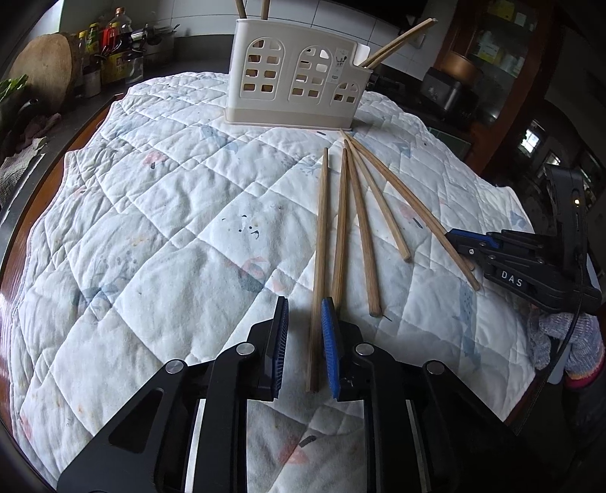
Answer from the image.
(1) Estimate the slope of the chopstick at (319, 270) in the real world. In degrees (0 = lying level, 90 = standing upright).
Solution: 1 degree.
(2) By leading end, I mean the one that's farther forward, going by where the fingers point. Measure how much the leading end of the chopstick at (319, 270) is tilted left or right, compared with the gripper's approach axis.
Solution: Right by 6 degrees.
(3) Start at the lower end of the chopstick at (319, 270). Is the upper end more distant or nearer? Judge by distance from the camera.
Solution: More distant.
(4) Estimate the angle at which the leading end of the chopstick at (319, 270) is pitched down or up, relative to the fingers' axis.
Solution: Up by 37 degrees.
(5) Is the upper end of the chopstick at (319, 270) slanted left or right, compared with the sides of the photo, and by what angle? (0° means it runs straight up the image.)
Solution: Right by 3 degrees.
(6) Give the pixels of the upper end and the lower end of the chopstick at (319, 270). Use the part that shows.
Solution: (325, 147) and (310, 392)
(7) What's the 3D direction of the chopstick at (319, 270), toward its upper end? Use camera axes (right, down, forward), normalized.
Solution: (0.09, -0.79, 0.61)
